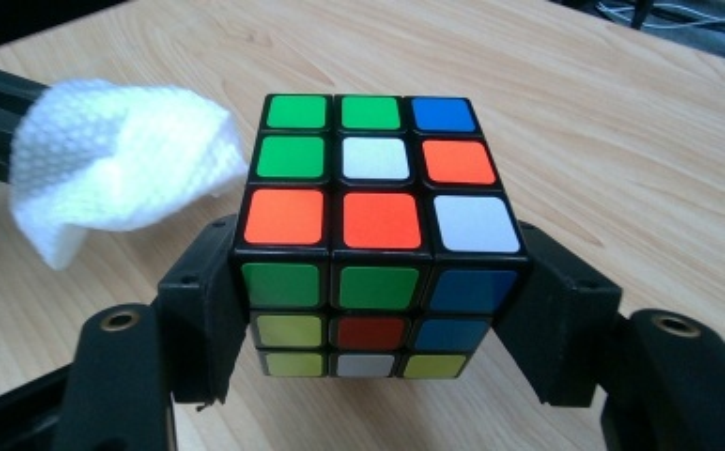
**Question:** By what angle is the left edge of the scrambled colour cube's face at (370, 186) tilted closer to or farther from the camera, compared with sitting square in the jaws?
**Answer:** 0°

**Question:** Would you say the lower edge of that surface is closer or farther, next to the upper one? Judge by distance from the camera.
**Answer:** Closer

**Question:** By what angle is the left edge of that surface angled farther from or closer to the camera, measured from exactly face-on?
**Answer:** 7° closer

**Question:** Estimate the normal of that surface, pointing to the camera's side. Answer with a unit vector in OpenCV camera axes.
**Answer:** (0.07, -0.63, -0.77)

